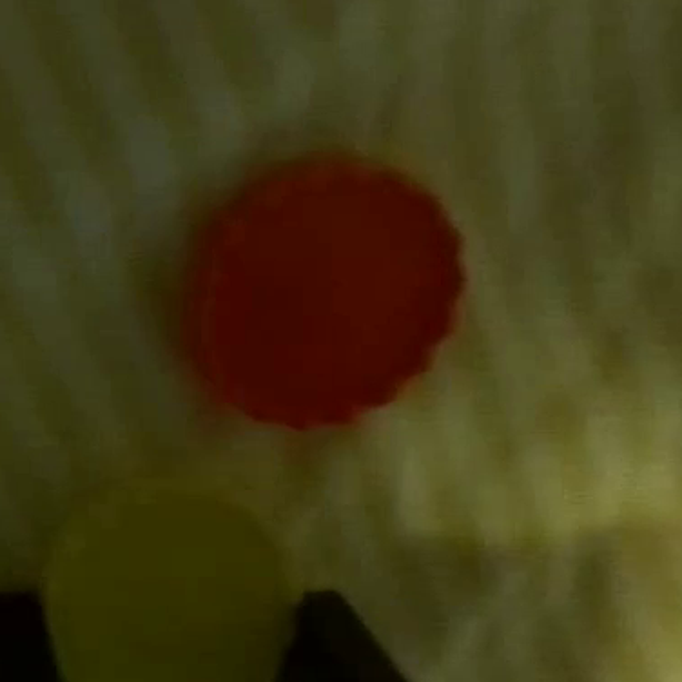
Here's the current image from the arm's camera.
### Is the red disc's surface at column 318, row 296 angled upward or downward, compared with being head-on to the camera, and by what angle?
14° down.

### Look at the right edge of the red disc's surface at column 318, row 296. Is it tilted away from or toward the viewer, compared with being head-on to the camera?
Away.

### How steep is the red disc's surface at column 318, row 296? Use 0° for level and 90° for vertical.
3°.

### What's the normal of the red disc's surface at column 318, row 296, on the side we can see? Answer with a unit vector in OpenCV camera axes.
[0.38, 0.26, -0.89]

